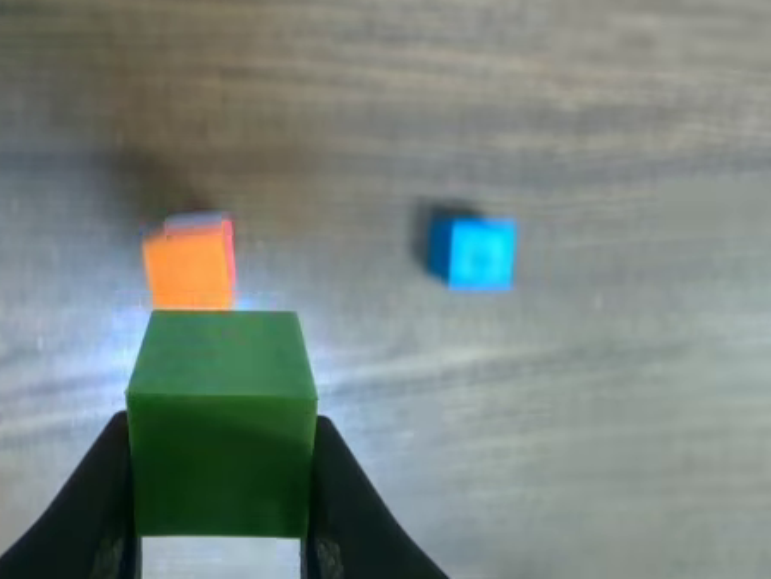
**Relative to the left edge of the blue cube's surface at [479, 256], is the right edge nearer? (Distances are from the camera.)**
no

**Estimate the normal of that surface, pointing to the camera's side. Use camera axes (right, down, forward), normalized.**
x=0.21, y=0.18, z=-0.96

